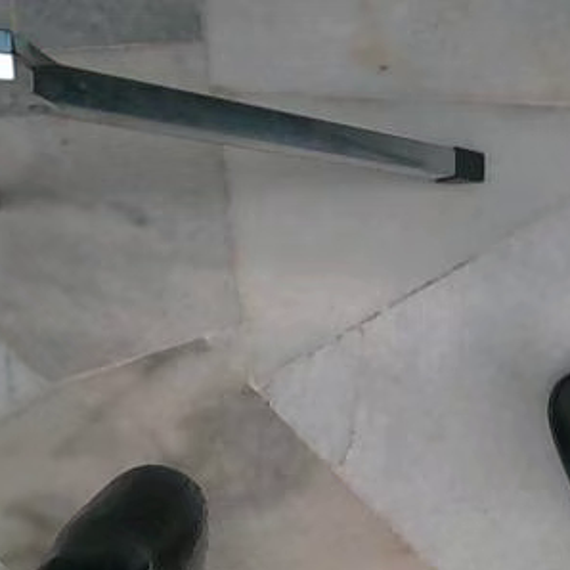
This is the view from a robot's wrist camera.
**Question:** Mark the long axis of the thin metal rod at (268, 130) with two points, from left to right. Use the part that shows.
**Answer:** (33, 86) and (484, 171)

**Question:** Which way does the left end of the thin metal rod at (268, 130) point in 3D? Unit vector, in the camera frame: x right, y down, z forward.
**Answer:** [-0.75, 0.00, -0.66]

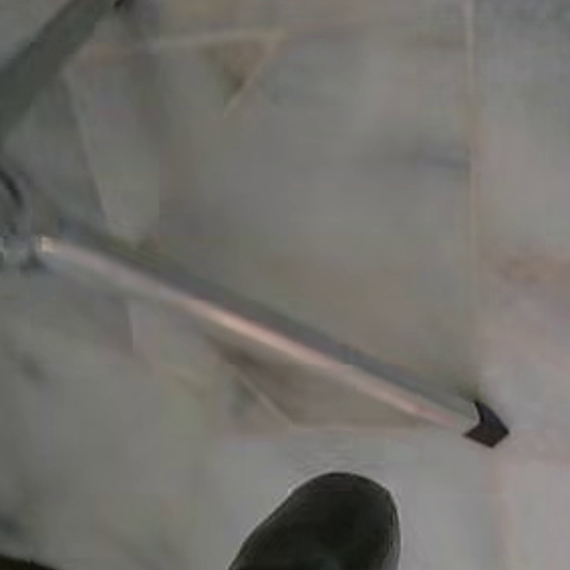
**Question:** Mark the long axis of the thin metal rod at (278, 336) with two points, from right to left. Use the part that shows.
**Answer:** (479, 425) and (38, 230)

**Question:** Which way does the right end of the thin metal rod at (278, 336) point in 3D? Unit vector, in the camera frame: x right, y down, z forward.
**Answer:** [0.82, 0.40, 0.42]

